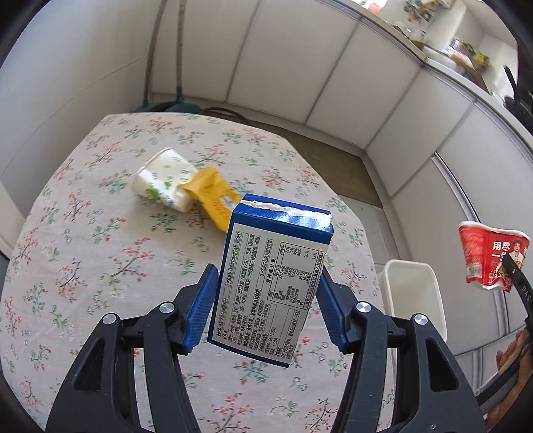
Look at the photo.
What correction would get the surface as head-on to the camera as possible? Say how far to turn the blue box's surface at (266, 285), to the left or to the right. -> Turn it to the right by 12°.
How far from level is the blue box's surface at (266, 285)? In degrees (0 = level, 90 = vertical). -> 43°.
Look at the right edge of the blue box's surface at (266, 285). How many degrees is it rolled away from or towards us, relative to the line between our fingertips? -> Towards us by 12°.
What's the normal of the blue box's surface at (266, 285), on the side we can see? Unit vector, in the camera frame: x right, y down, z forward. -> (-0.19, -0.06, -0.98)
